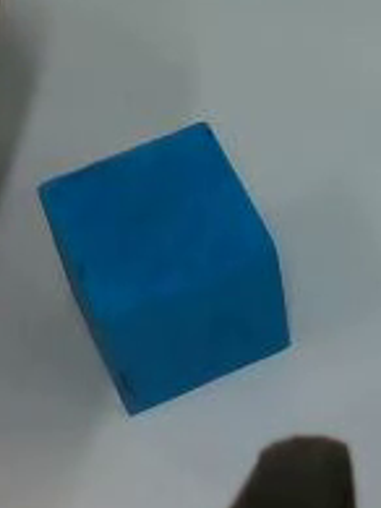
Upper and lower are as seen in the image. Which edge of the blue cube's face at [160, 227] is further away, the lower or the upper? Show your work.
Normal (right, down, forward): x=-0.12, y=-0.56, z=-0.82
Result: Upper.
